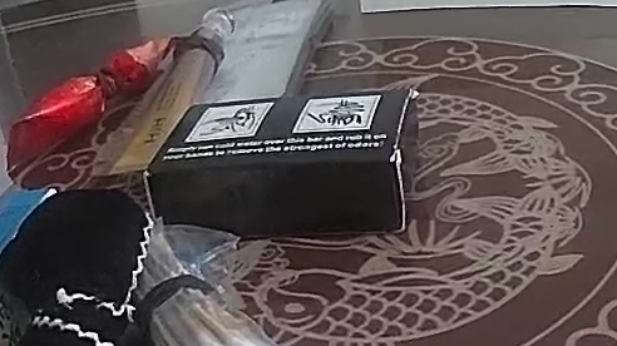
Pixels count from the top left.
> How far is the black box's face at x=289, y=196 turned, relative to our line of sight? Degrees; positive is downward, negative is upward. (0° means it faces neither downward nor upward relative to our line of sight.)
32
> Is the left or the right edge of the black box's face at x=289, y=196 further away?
left
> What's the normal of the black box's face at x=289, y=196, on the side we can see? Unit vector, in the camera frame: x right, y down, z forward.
[-0.27, 0.48, -0.84]
